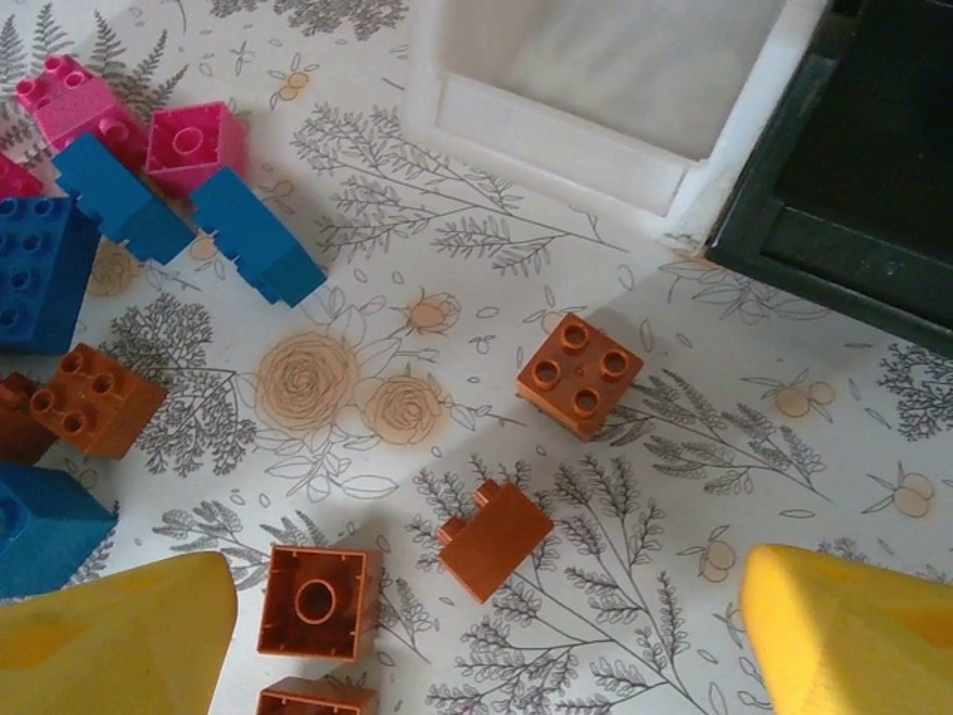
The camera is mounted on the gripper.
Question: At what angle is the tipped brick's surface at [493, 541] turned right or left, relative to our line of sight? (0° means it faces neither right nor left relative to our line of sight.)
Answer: left by 3 degrees

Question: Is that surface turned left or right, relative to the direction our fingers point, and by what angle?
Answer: left by 5 degrees

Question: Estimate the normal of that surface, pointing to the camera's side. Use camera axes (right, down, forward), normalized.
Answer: x=-0.08, y=-0.30, z=-0.95

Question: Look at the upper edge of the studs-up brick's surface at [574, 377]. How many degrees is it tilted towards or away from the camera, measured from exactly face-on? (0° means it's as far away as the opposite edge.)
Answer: away by 15 degrees

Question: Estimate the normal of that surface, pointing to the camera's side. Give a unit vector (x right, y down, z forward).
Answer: x=-0.11, y=-0.29, z=-0.95

